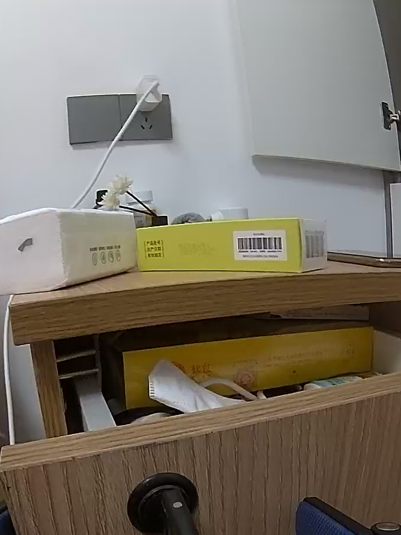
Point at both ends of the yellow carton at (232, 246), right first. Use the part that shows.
(326, 247) and (137, 249)
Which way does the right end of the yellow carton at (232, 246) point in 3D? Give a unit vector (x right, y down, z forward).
(0.79, 0.01, -0.61)
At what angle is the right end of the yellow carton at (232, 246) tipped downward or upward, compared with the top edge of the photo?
1 degree up
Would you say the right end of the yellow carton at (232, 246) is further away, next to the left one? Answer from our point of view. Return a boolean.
false
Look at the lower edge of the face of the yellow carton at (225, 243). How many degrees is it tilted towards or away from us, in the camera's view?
1 degree away
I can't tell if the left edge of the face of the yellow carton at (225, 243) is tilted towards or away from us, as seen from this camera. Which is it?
away
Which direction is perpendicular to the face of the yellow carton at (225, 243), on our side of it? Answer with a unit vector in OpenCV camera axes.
(-0.61, 0.06, -0.79)
